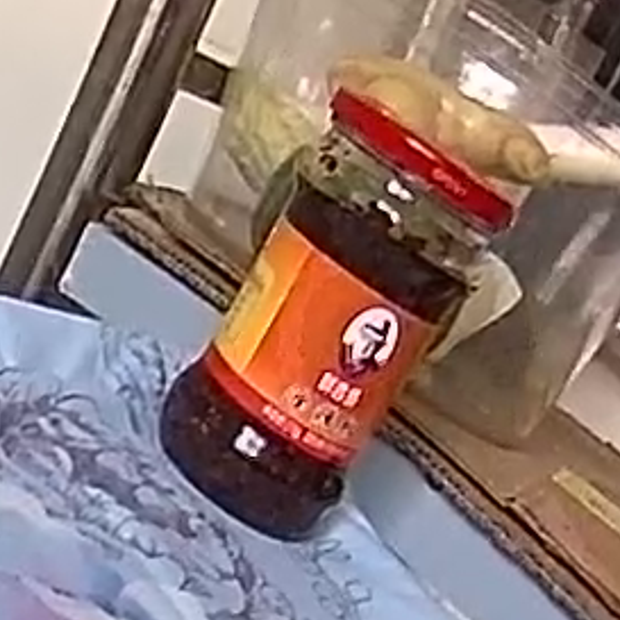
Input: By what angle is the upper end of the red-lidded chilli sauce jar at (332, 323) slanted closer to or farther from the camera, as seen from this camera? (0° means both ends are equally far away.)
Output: 10 deg closer
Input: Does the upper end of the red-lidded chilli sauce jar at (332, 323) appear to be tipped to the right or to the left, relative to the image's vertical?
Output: right
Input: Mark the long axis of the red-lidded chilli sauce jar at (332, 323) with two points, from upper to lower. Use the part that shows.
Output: (427, 132) and (227, 511)
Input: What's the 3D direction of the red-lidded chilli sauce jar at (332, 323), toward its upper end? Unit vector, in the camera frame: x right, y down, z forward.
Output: x=0.50, y=-0.85, z=-0.16
